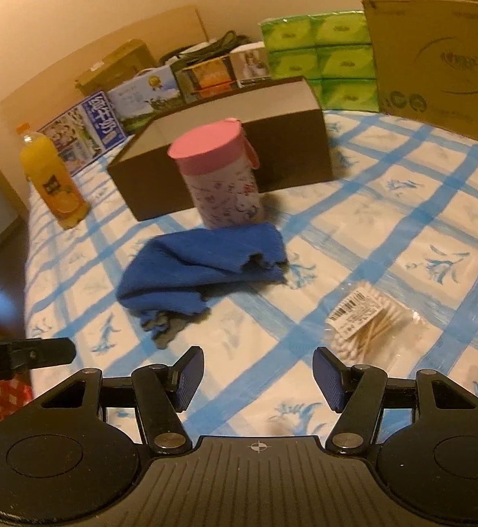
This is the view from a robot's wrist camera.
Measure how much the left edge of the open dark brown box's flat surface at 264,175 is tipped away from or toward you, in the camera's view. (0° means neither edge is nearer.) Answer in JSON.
{"direction": "away", "degrees": 2}
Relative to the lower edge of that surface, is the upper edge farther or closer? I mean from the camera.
Closer
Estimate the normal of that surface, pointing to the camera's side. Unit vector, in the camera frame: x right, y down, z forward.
[-0.08, 0.73, -0.68]
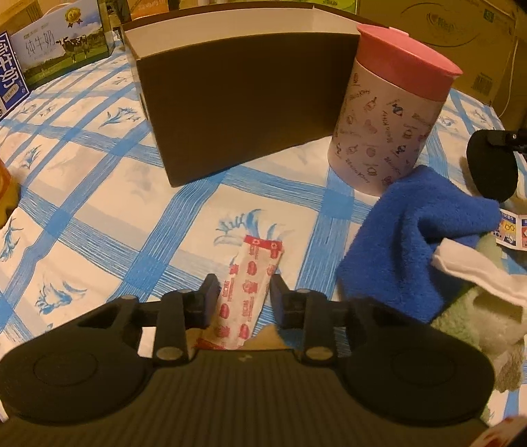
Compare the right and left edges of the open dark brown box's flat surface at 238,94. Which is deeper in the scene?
Right
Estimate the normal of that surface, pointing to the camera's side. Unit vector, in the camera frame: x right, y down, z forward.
[0.46, 0.75, -0.48]
